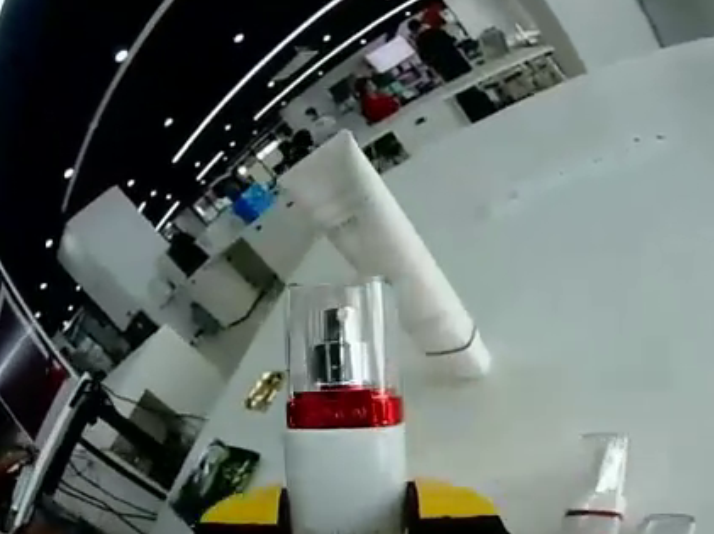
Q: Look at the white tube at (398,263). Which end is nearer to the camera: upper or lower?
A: Upper
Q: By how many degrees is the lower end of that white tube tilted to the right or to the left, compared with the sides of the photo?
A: Right by 37°
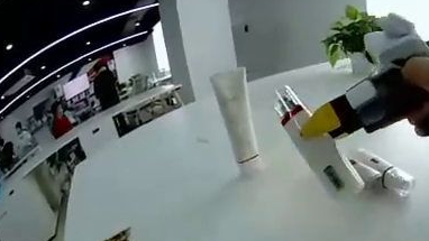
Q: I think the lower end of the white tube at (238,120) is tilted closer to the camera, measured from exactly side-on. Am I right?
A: No
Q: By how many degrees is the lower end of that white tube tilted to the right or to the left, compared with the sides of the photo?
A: Right by 14°
